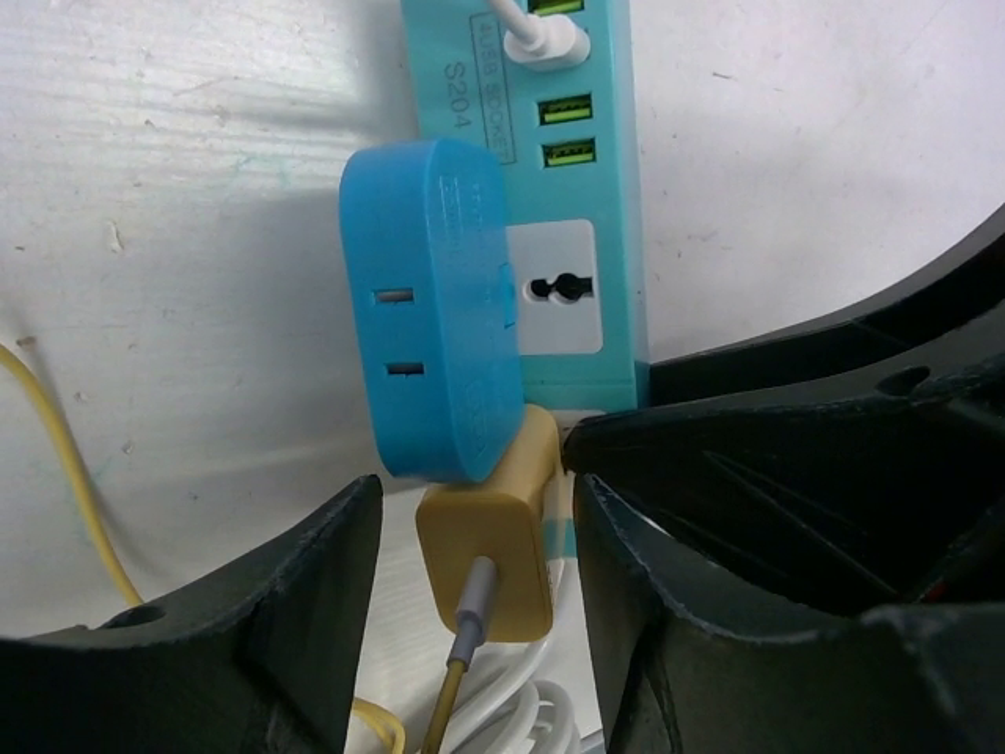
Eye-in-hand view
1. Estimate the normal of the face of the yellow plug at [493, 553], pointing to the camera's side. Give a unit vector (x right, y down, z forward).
[-0.13, 0.29, -0.95]
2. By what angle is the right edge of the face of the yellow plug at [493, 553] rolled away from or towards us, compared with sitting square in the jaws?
7 degrees towards
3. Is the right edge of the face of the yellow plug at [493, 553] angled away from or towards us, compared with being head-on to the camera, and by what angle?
10 degrees towards
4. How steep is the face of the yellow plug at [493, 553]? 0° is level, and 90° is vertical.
38 degrees
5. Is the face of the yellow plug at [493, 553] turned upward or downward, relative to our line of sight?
down
